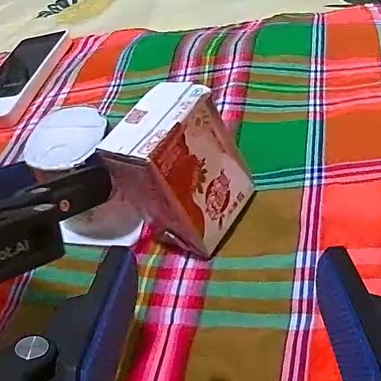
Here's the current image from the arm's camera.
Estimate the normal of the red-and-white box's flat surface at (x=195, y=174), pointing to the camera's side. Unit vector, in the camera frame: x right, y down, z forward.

[0.73, 0.17, -0.66]

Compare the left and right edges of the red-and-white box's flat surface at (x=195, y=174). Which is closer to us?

the left edge

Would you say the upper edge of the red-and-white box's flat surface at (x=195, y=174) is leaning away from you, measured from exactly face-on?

no

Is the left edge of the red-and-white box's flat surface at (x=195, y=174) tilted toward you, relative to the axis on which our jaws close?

yes

